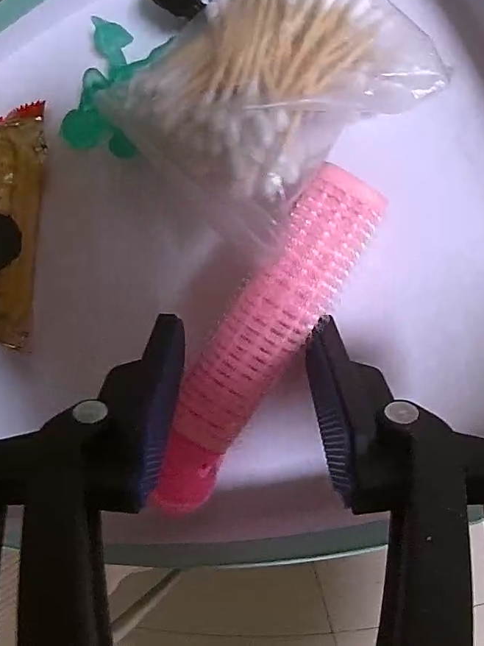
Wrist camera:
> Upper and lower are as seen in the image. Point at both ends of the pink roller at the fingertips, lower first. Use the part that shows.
x=152, y=502 and x=354, y=176
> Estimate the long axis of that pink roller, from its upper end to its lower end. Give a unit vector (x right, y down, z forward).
(-0.51, 0.85, 0.16)
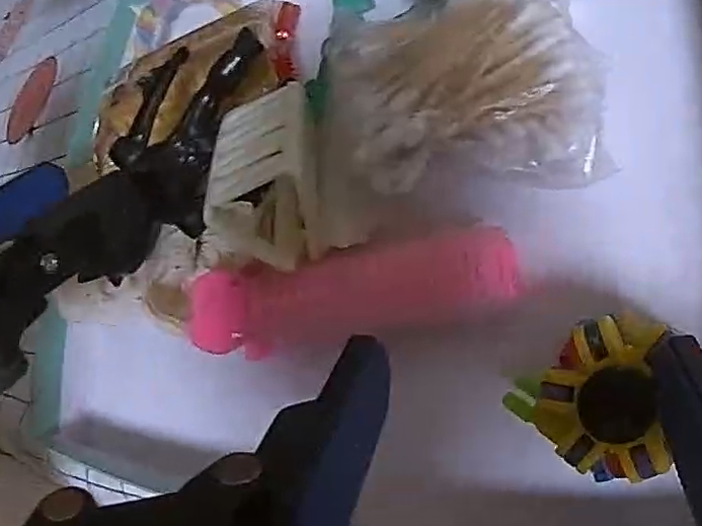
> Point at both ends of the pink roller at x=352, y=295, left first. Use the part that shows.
x=187, y=327 and x=516, y=258
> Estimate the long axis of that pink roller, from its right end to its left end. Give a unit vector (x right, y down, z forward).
(-0.87, 0.21, 0.45)
